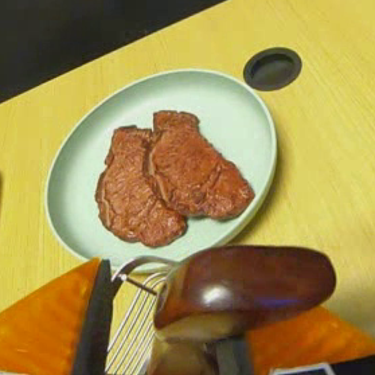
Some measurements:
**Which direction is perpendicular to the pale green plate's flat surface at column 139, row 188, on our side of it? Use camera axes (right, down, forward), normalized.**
x=-0.44, y=-0.35, z=-0.83

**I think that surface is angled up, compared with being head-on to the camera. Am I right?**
Yes

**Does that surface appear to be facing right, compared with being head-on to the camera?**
No

